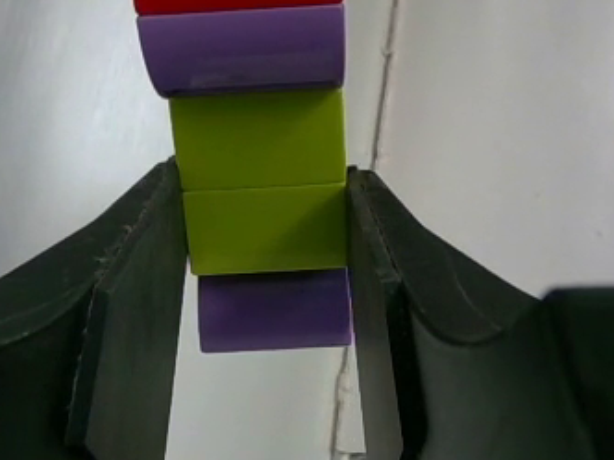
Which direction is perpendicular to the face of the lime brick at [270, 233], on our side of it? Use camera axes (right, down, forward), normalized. x=0.02, y=0.56, z=-0.83
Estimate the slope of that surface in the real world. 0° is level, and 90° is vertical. 49°
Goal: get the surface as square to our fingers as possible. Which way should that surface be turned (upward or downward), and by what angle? turn it down by 26°
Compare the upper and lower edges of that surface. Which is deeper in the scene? lower
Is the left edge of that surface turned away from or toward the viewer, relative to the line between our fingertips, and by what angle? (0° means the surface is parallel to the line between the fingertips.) 0°
